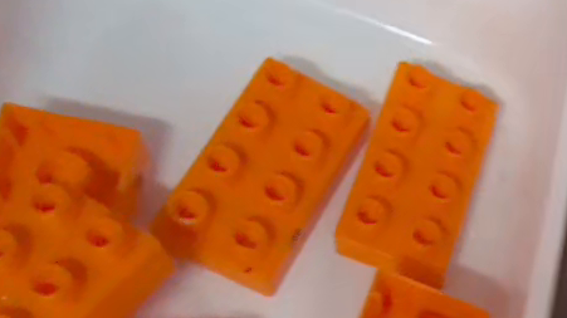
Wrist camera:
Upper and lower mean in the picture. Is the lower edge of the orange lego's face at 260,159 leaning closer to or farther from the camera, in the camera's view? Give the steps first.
Normal (right, down, forward): x=-0.12, y=-0.56, z=-0.82
Result: Closer.
